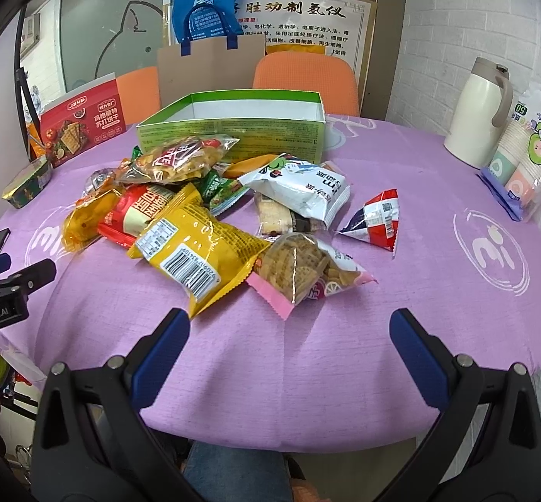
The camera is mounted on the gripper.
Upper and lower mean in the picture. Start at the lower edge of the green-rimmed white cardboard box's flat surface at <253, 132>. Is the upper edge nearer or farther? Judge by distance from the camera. nearer
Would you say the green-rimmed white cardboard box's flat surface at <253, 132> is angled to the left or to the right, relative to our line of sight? left
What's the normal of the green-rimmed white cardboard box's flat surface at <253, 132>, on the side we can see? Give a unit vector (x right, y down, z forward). [-0.13, 0.76, -0.64]
